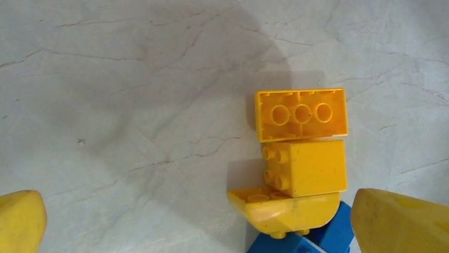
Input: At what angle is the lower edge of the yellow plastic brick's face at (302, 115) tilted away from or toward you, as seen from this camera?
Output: Toward by 3 degrees.
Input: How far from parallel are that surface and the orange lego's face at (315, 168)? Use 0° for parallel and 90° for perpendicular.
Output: 2 degrees.
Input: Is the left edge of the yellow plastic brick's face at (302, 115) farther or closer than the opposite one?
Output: Closer.
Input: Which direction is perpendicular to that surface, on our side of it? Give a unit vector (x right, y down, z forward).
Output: x=0.28, y=0.00, z=-0.96
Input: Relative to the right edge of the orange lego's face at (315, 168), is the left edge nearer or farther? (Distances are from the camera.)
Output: Nearer.
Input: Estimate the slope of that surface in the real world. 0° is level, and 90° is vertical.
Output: 2 degrees.
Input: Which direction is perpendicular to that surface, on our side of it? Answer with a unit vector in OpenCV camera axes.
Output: x=0.29, y=0.04, z=-0.96
